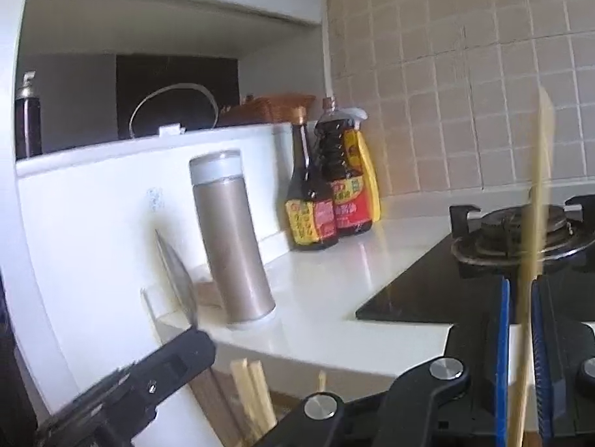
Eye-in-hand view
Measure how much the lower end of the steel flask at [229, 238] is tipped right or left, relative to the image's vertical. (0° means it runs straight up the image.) Right by 15 deg.
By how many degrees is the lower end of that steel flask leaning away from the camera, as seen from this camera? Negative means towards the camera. 8
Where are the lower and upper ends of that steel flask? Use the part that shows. [256, 321] and [210, 153]
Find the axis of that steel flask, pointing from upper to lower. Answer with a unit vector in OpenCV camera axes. x=0.24, y=0.96, z=0.14
